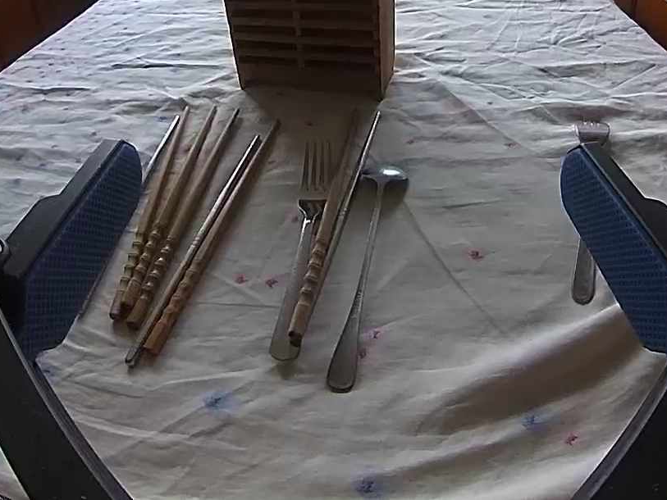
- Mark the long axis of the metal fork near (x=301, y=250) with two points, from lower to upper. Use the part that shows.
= (x=277, y=359) and (x=324, y=140)
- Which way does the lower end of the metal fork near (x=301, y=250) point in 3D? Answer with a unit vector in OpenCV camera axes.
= (-0.10, 0.72, -0.69)
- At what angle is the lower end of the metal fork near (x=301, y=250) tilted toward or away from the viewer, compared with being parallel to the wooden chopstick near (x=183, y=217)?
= toward the viewer by 2 degrees
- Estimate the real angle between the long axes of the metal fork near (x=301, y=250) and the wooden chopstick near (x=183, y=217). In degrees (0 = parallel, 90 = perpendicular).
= 2 degrees
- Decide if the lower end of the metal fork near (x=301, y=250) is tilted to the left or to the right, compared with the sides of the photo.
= to the left
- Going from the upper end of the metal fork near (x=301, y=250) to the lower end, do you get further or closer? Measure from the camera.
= closer
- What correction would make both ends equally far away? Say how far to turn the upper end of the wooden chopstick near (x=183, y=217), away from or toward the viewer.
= turn it toward the viewer by 43 degrees
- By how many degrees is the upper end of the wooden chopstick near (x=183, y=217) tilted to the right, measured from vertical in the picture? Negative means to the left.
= 26
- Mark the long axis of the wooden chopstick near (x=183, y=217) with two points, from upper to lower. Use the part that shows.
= (x=237, y=108) and (x=131, y=325)
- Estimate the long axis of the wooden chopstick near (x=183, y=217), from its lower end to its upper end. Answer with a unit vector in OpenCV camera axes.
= (0.10, -0.74, 0.66)
